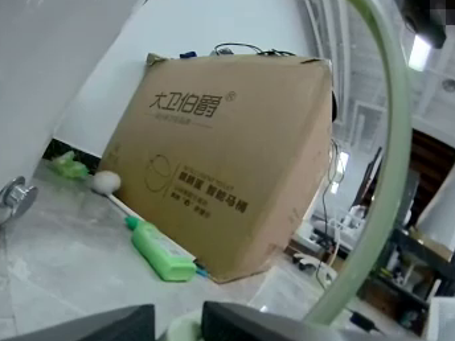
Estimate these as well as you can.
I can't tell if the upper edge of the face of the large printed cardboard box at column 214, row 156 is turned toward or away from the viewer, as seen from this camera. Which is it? away
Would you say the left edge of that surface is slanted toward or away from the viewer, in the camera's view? away
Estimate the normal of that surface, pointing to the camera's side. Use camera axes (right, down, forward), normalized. [-0.39, -0.33, -0.86]
